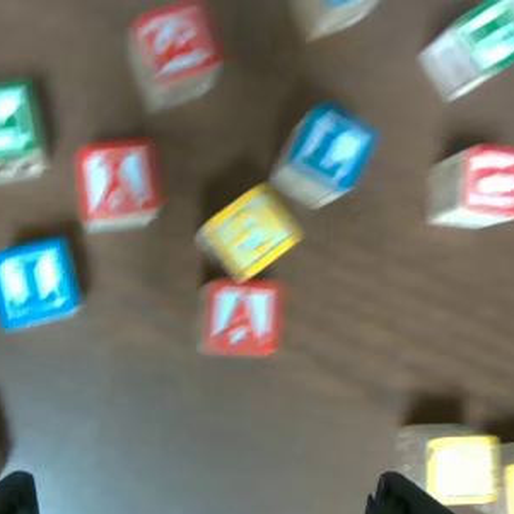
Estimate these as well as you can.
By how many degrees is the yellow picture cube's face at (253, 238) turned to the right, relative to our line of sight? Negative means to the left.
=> 11
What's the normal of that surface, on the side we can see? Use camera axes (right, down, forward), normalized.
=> [0.20, -0.10, -0.97]
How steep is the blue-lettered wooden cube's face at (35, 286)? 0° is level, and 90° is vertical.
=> 0°
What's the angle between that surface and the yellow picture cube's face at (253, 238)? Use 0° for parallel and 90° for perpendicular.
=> 2°
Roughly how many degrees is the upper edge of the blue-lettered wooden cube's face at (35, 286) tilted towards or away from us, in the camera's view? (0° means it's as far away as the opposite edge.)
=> 3° away from us
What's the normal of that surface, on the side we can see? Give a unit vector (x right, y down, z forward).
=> [0.23, -0.11, -0.97]
